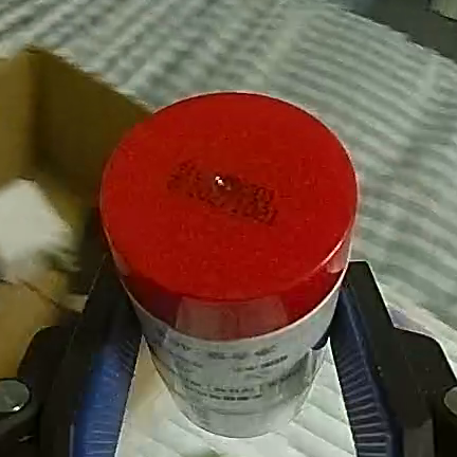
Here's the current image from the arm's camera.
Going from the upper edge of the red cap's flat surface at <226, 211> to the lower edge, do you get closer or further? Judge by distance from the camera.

Closer.

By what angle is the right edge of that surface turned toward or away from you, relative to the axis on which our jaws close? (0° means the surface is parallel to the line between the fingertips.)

Toward by 2°.

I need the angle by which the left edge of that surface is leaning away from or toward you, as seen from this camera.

Away by 3°.

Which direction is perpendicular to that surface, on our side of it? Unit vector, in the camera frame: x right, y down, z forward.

x=-0.04, y=-0.51, z=-0.86

